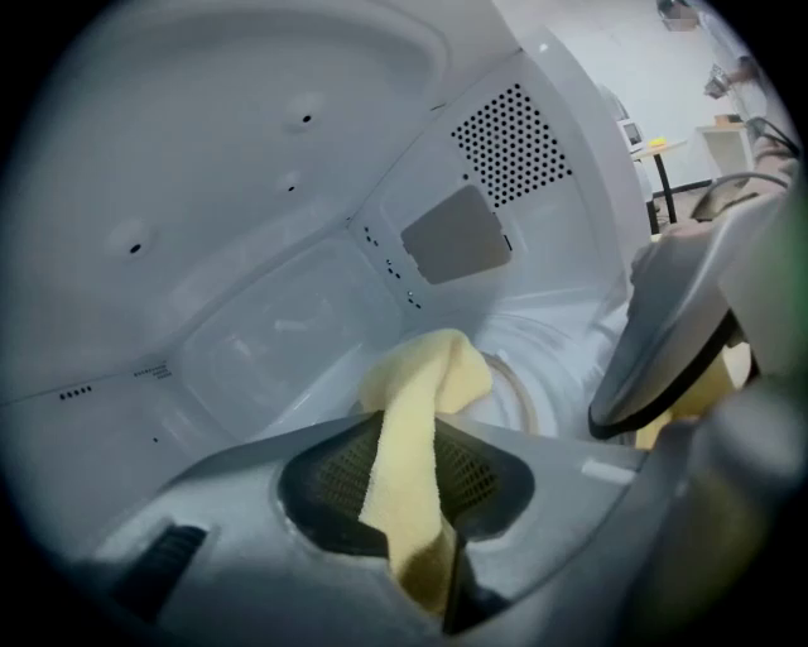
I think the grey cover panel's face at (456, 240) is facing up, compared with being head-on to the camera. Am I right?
No
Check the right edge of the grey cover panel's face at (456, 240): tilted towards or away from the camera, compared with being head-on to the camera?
Towards the camera
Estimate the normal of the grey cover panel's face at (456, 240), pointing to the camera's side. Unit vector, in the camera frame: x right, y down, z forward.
x=-0.63, y=0.62, z=-0.47
